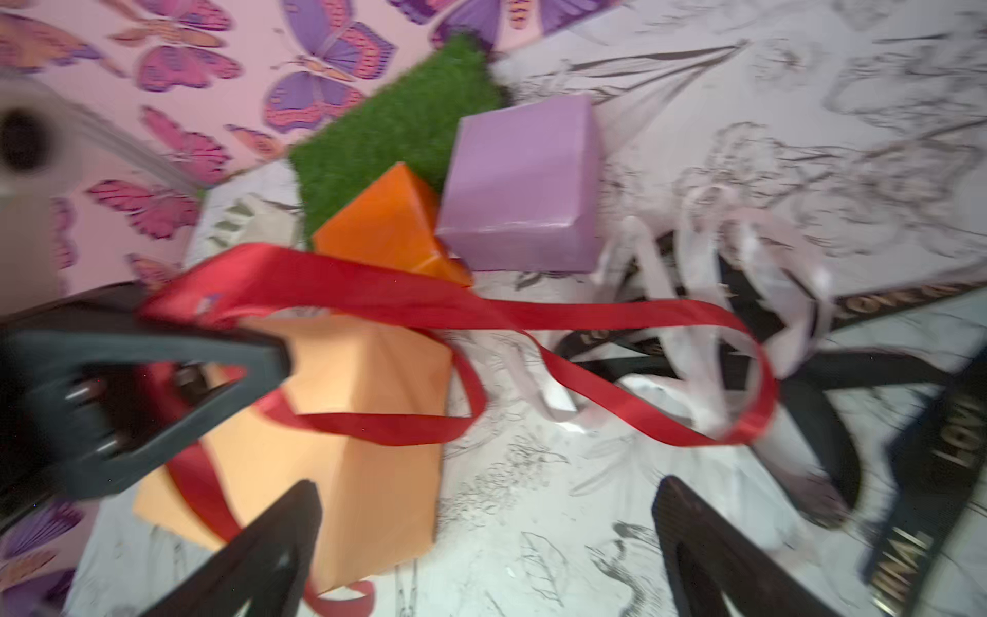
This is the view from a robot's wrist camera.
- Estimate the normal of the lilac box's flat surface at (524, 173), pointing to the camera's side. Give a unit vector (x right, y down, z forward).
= [-0.41, -0.33, -0.85]
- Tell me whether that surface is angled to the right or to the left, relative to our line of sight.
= to the left
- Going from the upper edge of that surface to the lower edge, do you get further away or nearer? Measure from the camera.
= nearer
